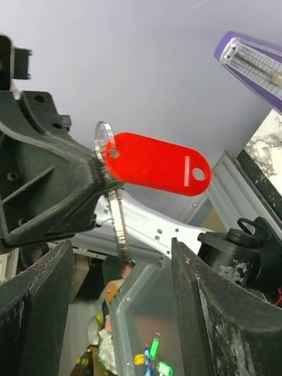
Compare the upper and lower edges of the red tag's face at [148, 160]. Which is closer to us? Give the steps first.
Normal (right, down, forward): [-0.02, -0.32, -0.95]
Result: the lower edge
